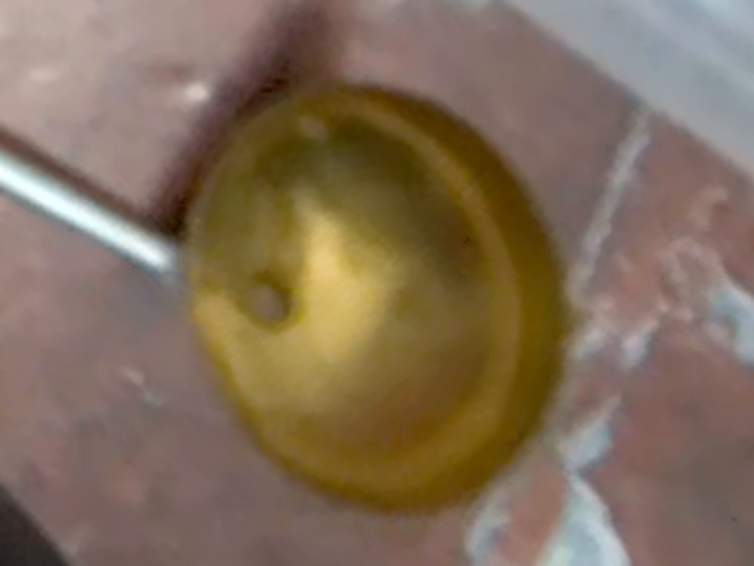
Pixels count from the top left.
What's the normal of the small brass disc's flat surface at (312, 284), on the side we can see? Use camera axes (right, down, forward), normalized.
(-0.46, 0.04, -0.89)
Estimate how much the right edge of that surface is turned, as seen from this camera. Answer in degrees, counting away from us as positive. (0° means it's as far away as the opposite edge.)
-29
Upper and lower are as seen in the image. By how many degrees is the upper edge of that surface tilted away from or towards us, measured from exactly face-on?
3° towards us.
